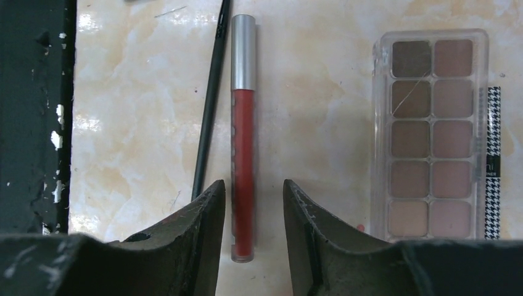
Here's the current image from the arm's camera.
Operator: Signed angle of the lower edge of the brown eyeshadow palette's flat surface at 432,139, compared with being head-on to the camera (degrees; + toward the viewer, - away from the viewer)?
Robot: -1
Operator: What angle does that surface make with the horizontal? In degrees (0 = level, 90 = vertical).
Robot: 1°
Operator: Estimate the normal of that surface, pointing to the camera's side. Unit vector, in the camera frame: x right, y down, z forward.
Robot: (-0.08, 0.04, -1.00)
